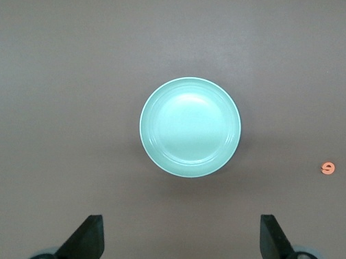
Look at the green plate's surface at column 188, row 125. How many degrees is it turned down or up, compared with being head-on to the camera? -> 7 deg down.
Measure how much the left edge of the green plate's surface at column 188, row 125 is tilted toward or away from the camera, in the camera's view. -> 4 deg away.
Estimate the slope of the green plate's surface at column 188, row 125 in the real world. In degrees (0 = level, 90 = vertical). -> 0 deg.
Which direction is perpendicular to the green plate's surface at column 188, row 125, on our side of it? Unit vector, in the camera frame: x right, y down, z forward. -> x=-0.12, y=0.14, z=-0.98
